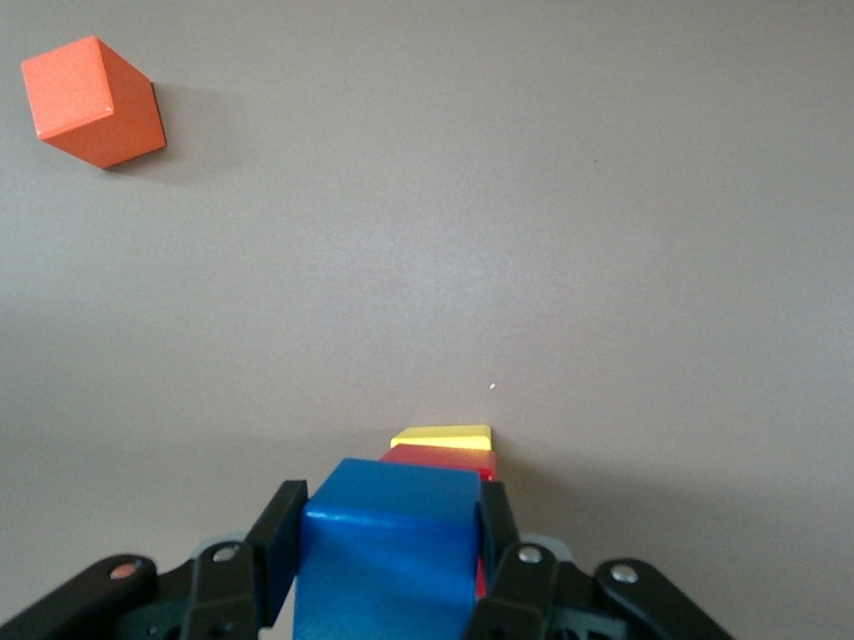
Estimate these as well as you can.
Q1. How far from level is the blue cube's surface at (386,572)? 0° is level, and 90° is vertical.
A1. 11 deg

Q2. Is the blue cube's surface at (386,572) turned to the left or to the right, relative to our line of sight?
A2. left

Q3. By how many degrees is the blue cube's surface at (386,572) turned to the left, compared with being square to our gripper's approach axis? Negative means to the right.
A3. 5

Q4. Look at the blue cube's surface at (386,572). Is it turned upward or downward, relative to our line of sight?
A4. down

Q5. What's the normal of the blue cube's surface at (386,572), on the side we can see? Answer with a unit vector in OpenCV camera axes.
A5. x=-0.09, y=0.09, z=-0.99

